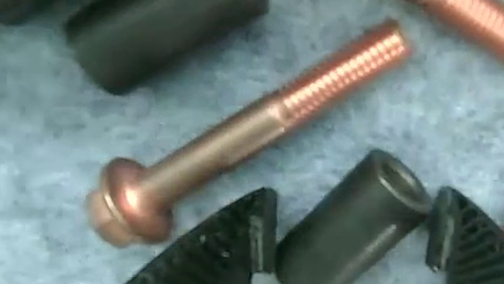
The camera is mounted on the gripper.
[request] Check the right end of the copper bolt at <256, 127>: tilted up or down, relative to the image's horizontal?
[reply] Up.
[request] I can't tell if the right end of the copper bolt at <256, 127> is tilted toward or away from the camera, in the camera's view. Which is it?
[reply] Toward the camera.
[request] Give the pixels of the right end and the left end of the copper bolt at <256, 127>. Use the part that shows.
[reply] <403, 34> and <95, 228>
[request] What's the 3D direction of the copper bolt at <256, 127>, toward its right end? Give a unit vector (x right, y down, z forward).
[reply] (0.80, -0.50, -0.33)
